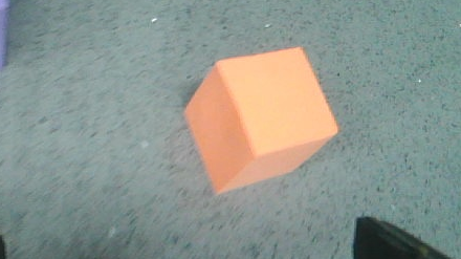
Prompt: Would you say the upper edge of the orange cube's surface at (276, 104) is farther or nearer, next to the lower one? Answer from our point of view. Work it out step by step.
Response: Normal (right, down, forward): (0.39, -0.44, -0.81)
Result: farther

